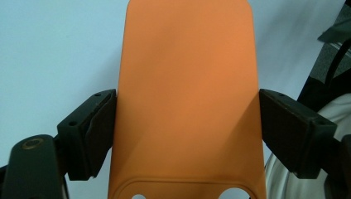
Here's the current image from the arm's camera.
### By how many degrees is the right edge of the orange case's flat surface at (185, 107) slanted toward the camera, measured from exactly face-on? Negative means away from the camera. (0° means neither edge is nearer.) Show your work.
Normal (right, down, forward): (0.03, -0.22, -0.98)
Result: -5

